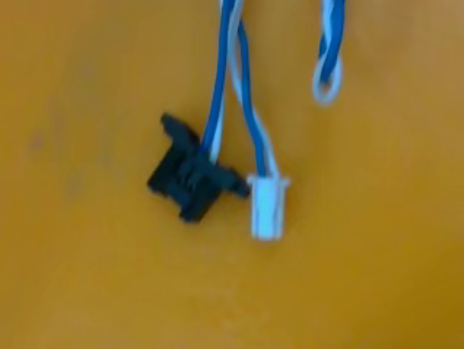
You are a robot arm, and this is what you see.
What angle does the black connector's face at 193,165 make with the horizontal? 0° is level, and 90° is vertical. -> 6 deg
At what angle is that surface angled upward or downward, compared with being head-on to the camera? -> upward by 2 deg
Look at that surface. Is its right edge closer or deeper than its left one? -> closer
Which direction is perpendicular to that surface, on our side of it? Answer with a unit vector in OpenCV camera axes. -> x=-0.31, y=-0.03, z=-0.95
